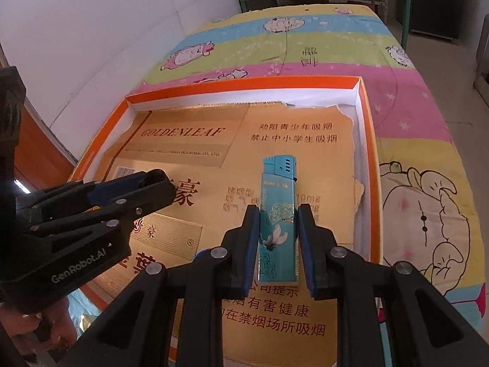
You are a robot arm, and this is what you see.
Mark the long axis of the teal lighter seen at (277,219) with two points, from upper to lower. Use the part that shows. (279,155) and (275,282)
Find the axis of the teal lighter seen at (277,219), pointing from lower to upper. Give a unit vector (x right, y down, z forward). [0.10, -0.91, 0.41]
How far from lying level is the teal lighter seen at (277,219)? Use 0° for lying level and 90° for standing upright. 6 degrees
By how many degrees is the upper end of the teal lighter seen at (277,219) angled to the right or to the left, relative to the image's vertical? To the right by 2 degrees
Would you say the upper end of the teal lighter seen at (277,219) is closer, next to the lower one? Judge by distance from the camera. No
